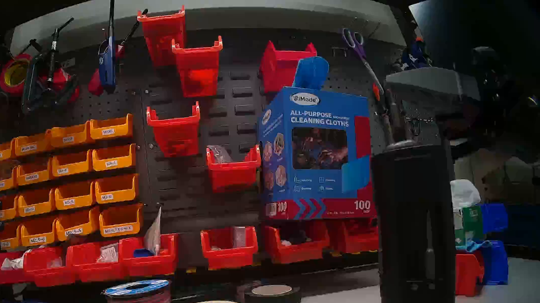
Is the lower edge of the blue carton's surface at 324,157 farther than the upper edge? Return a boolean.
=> false
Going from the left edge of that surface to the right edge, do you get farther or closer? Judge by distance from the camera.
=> farther
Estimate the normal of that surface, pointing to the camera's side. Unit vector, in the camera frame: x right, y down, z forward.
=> x=0.34, y=-0.24, z=-0.91
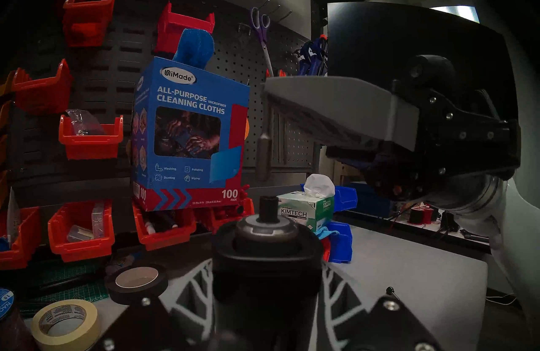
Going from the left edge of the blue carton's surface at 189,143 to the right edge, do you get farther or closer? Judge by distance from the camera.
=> farther
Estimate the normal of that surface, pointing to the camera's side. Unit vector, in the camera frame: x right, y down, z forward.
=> x=0.68, y=0.13, z=-0.72
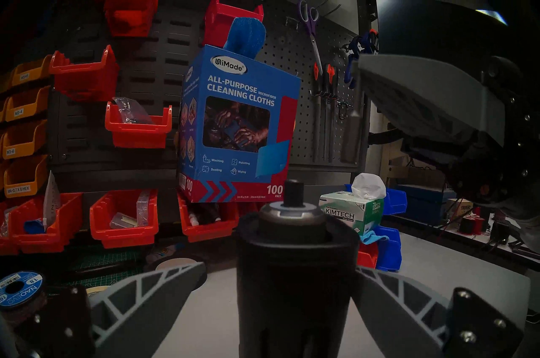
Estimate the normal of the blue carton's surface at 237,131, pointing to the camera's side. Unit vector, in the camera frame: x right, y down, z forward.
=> x=0.53, y=0.16, z=-0.83
